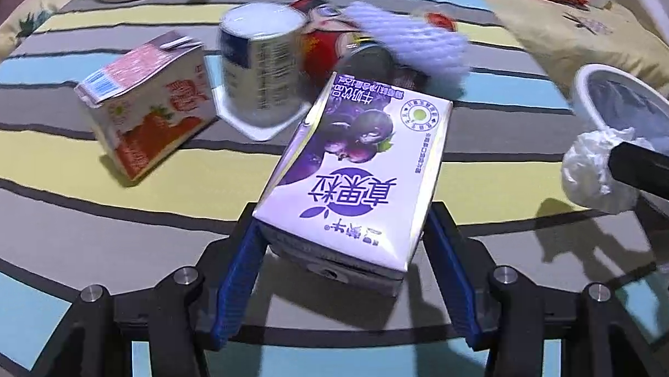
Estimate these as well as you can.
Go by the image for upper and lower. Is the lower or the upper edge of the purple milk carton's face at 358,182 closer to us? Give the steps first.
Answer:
Normal (right, down, forward): (-0.05, -0.46, -0.89)
Result: the lower edge
